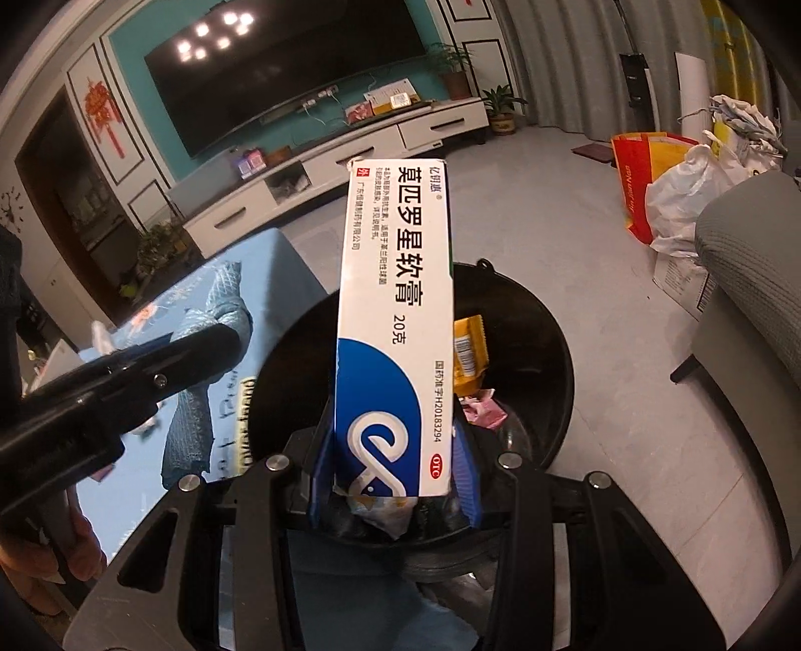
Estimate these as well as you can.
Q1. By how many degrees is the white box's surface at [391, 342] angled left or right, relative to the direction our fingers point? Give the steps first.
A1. Normal (right, down, forward): (0.02, -0.18, -0.98)
Fingers: (-0.01, -0.26, 0.97)
Result: 0 degrees.

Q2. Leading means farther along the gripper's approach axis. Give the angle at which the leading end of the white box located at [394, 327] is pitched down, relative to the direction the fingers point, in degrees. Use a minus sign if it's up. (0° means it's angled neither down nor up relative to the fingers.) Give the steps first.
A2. Ends: upper [401, 158]; lower [388, 496]
Axis, lower to upper (right, down, forward): (0.03, -0.98, 0.18)
Fingers: (-0.01, -0.26, 0.97)
Result: -65

